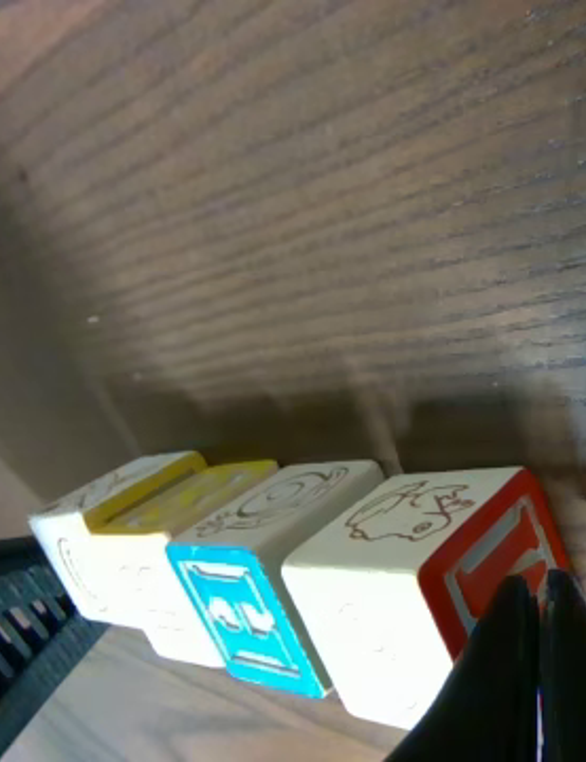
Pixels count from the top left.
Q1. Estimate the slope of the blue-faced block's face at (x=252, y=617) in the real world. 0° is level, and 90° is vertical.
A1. 3°

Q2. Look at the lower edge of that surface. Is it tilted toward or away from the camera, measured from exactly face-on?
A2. Away from the camera

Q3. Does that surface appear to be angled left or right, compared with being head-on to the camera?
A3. Left

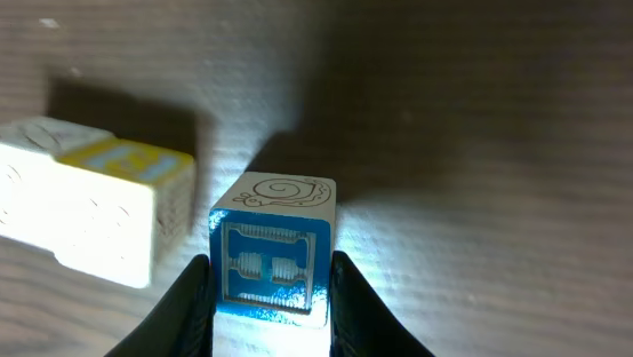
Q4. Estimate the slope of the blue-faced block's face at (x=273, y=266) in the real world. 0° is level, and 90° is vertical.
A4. 7°

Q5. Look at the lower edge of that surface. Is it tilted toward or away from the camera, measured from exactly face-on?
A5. Away from the camera

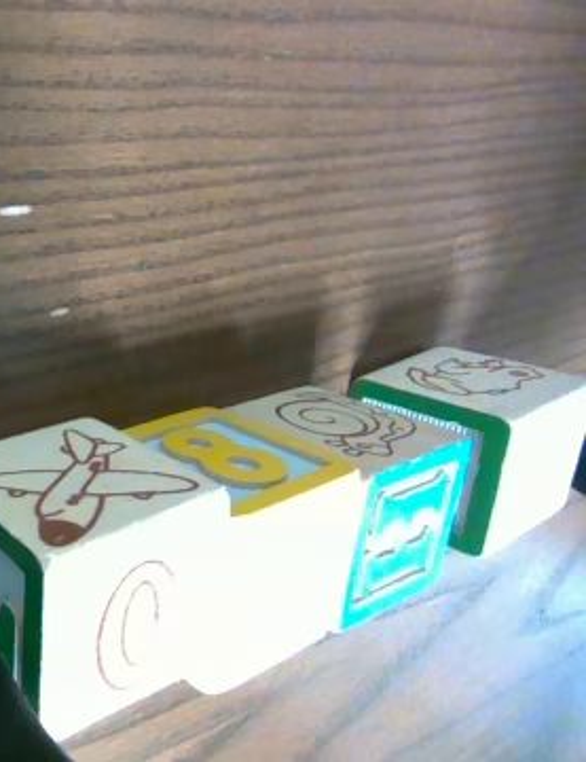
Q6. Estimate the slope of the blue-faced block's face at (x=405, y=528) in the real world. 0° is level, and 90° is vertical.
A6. 1°

